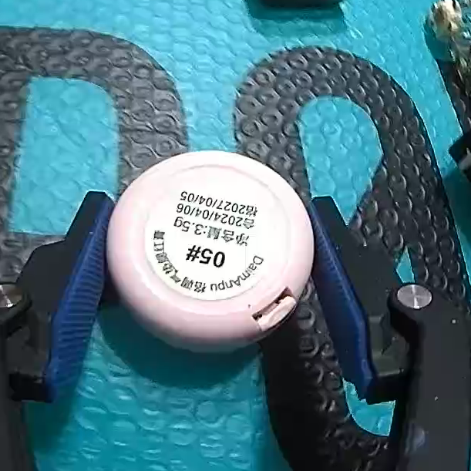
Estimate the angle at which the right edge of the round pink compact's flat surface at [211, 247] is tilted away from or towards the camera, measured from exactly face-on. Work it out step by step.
Normal (right, down, forward): x=0.13, y=-0.27, z=-0.95
Result: Away by 5 degrees
